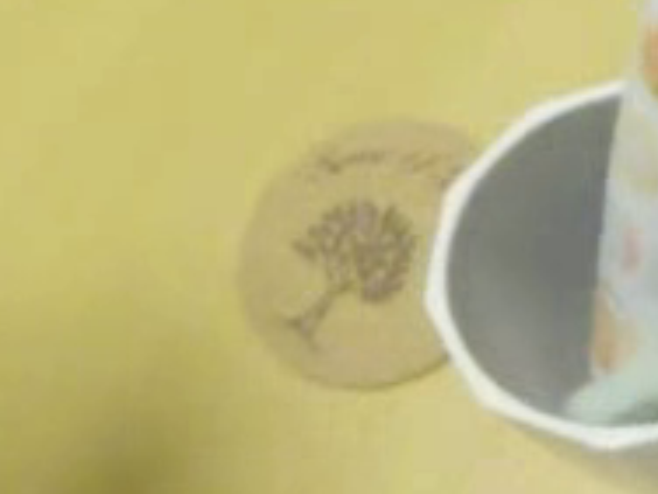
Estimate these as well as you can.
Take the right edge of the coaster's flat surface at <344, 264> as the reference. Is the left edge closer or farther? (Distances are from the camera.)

Farther

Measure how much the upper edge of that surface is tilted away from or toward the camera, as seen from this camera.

28 degrees away from the camera

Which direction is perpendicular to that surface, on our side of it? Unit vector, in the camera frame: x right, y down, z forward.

[-0.47, -0.43, -0.78]

